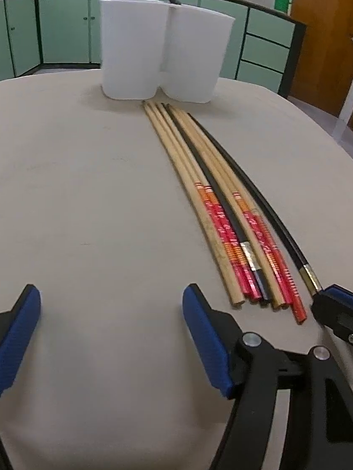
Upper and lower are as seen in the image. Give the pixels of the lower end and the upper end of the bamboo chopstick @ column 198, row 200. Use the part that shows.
column 238, row 306 and column 147, row 100

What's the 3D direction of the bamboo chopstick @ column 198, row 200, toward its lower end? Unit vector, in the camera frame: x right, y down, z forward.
x=0.25, y=0.79, z=-0.55

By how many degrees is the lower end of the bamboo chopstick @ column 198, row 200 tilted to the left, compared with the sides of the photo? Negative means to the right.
-24

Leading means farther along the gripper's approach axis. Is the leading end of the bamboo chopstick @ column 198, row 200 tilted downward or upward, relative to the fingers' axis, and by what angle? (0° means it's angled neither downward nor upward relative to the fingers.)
35 degrees upward

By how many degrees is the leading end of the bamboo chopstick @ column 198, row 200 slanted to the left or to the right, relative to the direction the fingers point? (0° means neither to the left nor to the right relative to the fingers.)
7 degrees to the left

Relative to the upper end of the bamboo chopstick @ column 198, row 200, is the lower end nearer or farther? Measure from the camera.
Nearer

